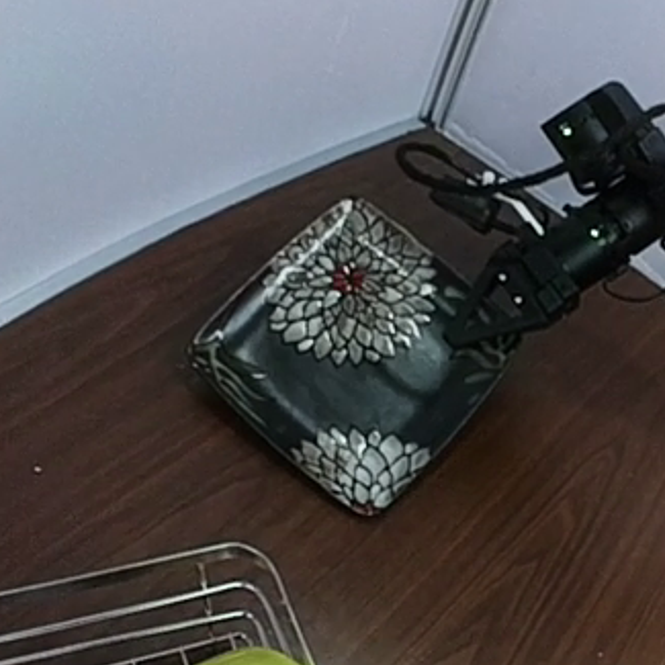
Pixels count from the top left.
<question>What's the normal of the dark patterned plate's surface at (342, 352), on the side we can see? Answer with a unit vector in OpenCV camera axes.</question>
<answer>x=0.17, y=-0.43, z=-0.89</answer>
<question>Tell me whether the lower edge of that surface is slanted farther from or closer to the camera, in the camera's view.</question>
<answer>closer</answer>
